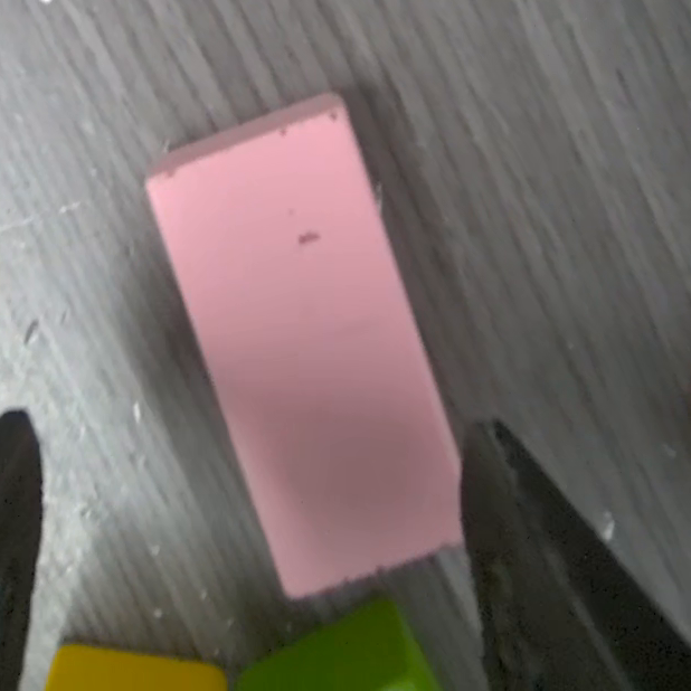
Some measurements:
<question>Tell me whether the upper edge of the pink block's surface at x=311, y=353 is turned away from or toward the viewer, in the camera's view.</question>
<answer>toward</answer>
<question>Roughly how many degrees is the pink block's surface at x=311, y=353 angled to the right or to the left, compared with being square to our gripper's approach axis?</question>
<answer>1 degree left</answer>
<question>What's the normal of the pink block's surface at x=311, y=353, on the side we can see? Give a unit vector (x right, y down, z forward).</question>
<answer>x=0.11, y=0.43, z=-0.90</answer>
